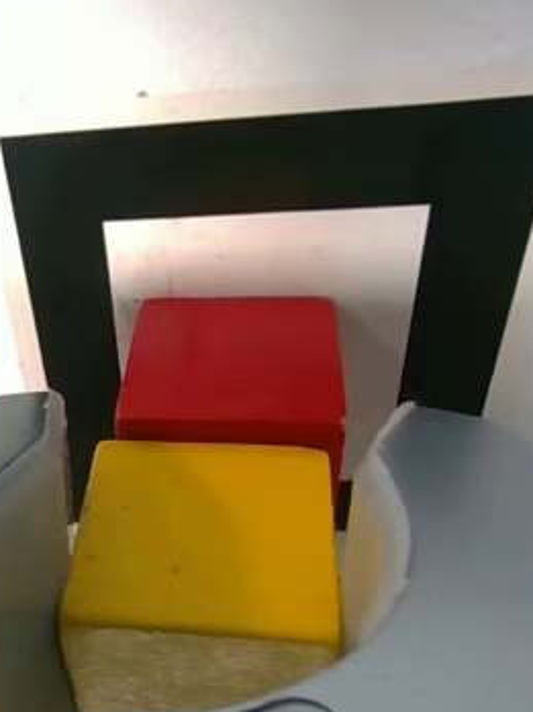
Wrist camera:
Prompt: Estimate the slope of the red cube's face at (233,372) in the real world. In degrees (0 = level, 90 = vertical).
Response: 87°

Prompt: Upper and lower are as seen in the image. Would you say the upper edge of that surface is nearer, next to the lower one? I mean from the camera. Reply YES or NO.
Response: NO

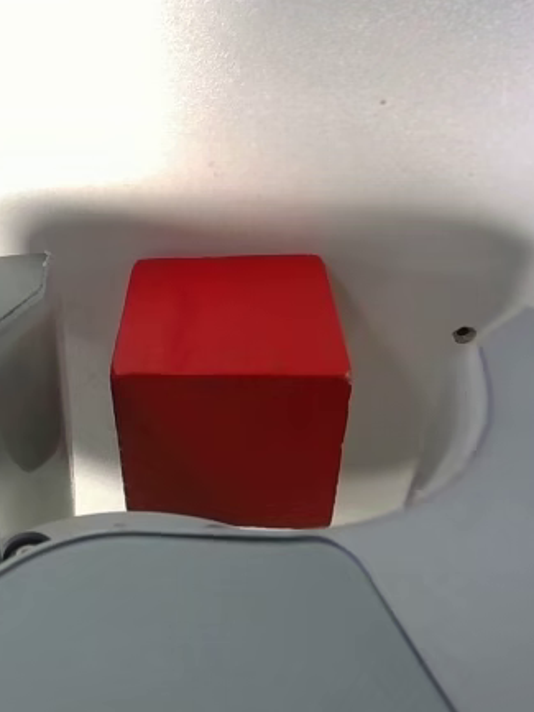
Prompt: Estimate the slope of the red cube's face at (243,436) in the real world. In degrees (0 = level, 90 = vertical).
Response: 5°

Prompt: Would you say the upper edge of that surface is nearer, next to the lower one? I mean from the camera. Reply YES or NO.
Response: YES

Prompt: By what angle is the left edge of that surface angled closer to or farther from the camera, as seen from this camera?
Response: 4° closer to the camera

